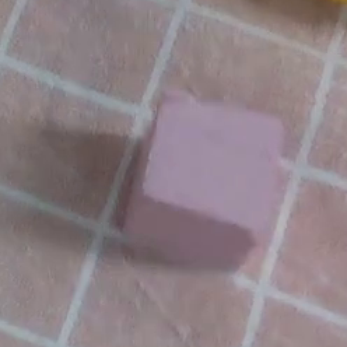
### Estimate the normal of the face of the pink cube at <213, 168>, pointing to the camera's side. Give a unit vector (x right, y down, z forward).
(0.20, -0.39, -0.90)

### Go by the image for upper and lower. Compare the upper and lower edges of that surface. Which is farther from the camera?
Upper.

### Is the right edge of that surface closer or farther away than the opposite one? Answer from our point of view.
Farther away.

